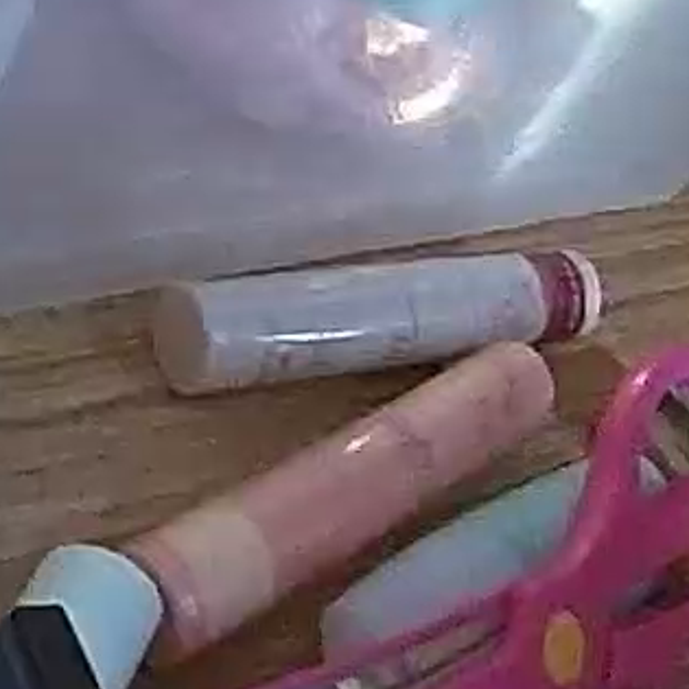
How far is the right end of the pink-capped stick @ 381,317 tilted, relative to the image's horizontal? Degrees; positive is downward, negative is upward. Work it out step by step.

Ends: right 605,285; left 154,348
Result: -8

